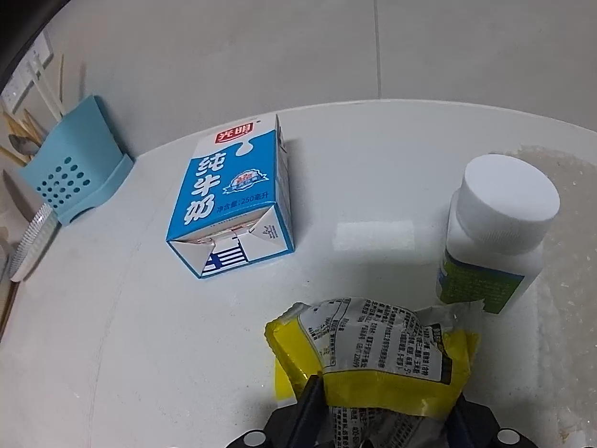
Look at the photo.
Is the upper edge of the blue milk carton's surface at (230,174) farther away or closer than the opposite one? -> farther away
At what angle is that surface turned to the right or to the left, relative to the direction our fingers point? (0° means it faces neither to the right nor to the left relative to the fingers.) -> to the left by 3 deg
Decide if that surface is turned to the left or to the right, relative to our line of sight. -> to the left
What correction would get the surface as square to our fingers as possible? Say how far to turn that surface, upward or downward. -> turn it downward by 40 deg
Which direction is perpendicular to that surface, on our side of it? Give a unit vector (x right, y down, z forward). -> (-0.25, -0.67, -0.70)
